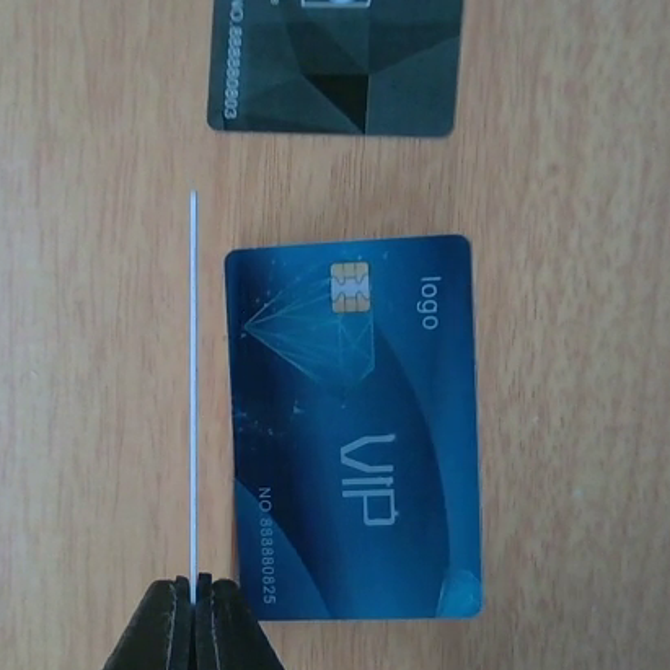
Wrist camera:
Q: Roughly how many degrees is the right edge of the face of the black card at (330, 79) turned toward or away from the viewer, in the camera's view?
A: Away from the viewer by 6 degrees.
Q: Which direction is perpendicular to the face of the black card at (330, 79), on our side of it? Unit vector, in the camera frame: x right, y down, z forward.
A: x=0.12, y=-0.03, z=-0.99
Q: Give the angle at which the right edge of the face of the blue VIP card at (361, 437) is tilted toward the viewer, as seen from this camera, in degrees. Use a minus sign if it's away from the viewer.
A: -9
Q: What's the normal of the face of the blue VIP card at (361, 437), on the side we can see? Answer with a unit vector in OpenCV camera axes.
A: x=0.12, y=-0.02, z=-0.99
